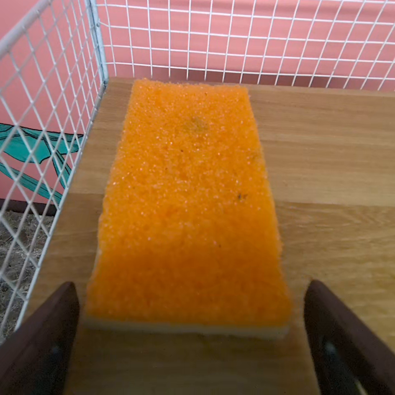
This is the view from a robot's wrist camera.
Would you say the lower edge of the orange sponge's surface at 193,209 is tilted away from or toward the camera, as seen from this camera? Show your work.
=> Normal (right, down, forward): [0.10, -0.57, -0.82]
Result: Toward
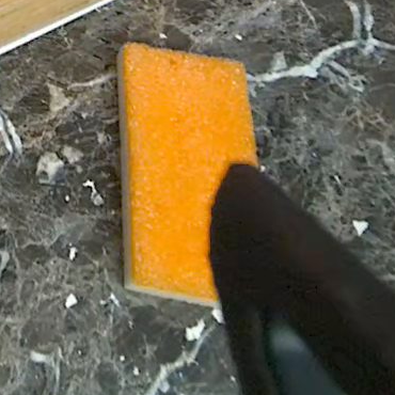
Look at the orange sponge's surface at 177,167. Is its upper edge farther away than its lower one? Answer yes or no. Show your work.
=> Normal (right, down, forward): [0.31, -0.24, -0.92]
Result: Yes
